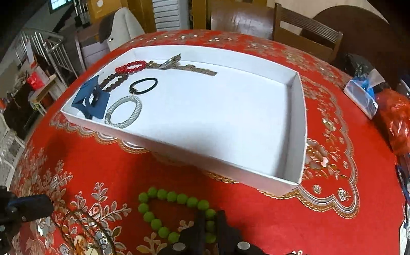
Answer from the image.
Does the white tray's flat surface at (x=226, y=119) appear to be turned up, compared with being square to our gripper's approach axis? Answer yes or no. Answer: yes
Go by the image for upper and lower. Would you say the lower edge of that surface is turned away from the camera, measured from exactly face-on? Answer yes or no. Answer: no
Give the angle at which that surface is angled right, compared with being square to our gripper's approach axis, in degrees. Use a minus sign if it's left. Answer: 0
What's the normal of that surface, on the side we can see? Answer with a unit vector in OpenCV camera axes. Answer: (0.00, -0.66, -0.75)
